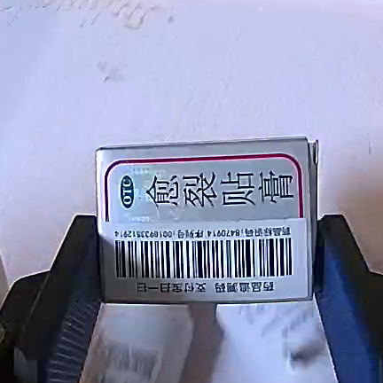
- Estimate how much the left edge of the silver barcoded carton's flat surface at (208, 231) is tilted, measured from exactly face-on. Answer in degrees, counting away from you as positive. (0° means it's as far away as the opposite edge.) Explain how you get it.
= Normal (right, down, forward): x=-0.15, y=0.03, z=-0.99
Result: 7
